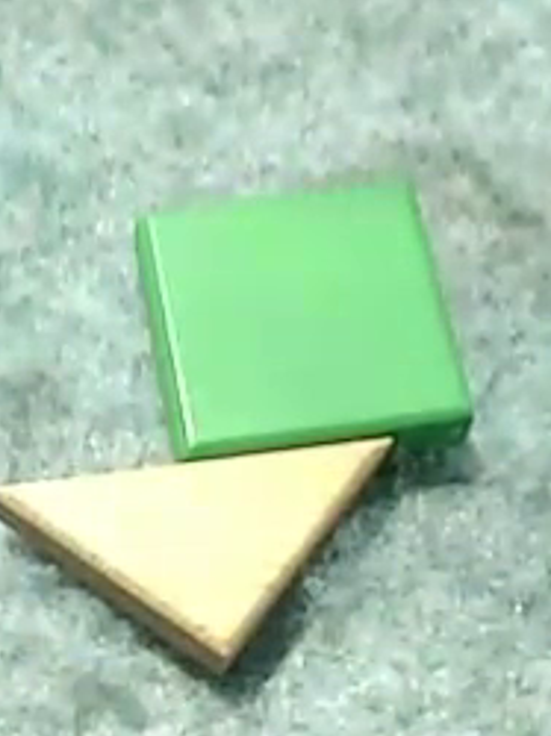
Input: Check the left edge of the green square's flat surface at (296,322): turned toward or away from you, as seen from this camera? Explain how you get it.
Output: Normal (right, down, forward): x=0.11, y=-0.51, z=-0.85
Result: Toward.
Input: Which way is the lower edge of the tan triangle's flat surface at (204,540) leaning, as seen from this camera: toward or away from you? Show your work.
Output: Normal (right, down, forward): x=0.13, y=-0.51, z=-0.85
Result: Toward.
